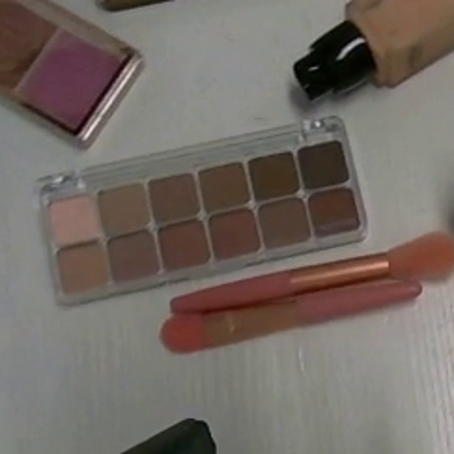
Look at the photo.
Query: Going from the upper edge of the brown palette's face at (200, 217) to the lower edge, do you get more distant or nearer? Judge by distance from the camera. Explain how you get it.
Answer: Normal (right, down, forward): (-0.21, -0.29, -0.93)
Result: nearer
